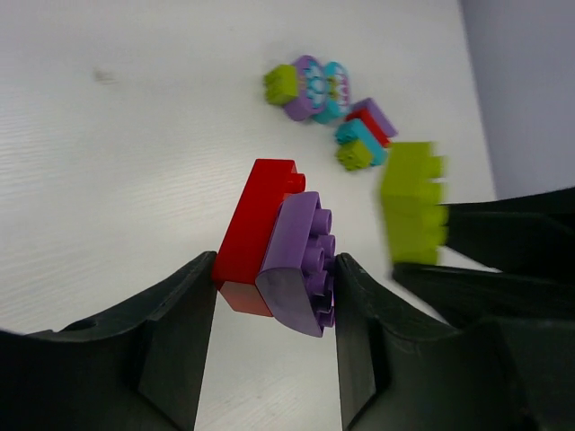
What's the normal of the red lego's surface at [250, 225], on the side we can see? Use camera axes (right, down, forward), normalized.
x=-0.21, y=-0.60, z=-0.77
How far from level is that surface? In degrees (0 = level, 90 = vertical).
57 degrees
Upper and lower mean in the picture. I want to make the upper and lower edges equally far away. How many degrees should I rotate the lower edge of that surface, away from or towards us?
Turn it away from us by 37 degrees
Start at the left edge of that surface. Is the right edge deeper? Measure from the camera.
No
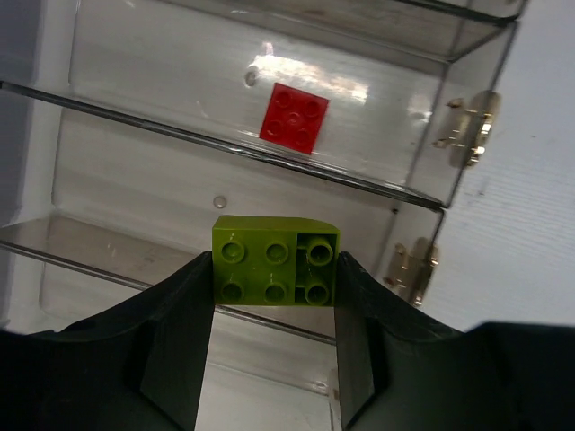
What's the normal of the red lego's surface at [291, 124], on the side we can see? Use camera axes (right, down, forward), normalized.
x=0.00, y=0.22, z=-0.97
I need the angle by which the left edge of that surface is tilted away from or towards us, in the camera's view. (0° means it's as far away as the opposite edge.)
0 degrees
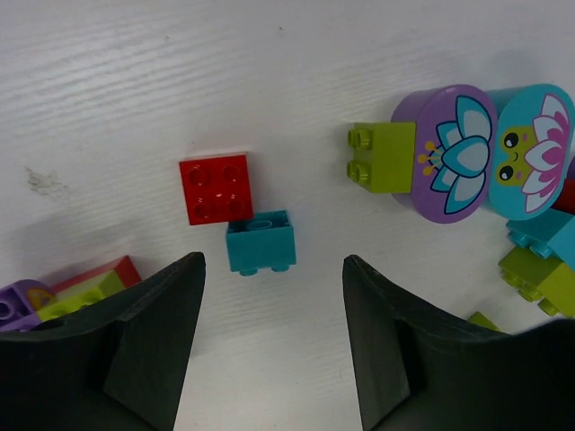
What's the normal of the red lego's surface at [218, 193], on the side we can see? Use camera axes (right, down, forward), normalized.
x=0.13, y=0.27, z=-0.95
